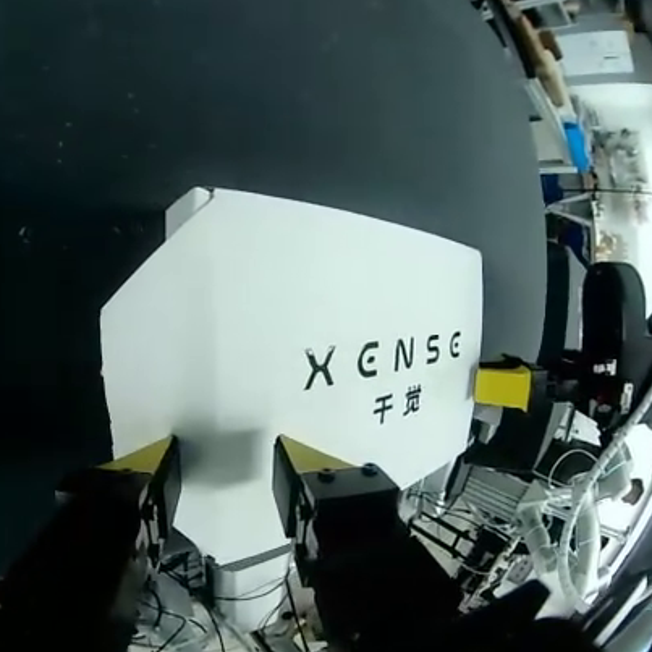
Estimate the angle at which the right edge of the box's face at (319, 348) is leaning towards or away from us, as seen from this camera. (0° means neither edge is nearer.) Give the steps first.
Normal (right, down, forward): x=0.67, y=0.07, z=-0.74
Result: 41° away
